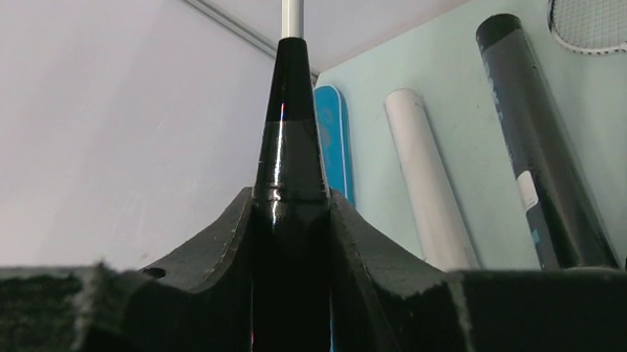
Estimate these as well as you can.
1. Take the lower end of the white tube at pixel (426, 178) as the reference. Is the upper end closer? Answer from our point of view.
No.
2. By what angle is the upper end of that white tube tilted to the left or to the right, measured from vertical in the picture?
16 degrees left.
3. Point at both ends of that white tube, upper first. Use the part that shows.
(400, 89) and (453, 272)
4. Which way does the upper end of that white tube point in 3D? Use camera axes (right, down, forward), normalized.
(-0.05, -0.79, 0.61)
